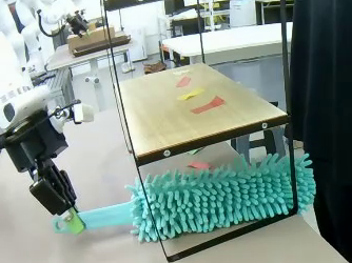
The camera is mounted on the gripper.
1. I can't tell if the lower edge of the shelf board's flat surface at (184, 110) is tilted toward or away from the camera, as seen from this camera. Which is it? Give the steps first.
Normal (right, down, forward): [-0.19, -0.91, -0.37]
Result: toward the camera
